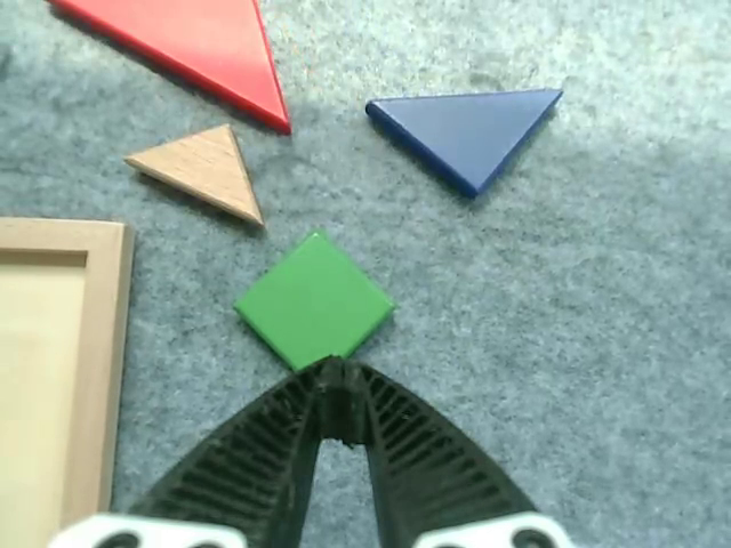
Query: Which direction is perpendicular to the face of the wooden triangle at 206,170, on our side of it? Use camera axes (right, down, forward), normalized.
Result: [0.05, -0.21, -0.98]
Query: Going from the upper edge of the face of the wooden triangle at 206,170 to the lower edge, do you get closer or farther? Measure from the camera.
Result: closer
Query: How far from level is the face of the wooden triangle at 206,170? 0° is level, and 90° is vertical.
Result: 3 deg
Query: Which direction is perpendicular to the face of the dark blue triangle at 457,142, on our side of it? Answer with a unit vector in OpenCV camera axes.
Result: [0.09, -0.19, -0.98]
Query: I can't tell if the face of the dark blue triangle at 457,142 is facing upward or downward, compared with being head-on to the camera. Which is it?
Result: upward
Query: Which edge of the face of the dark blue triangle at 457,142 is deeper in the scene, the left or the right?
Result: the right edge
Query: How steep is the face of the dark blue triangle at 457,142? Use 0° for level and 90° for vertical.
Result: 4 deg
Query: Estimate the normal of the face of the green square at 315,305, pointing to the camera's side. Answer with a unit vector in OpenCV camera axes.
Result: [0.04, -0.18, -0.98]
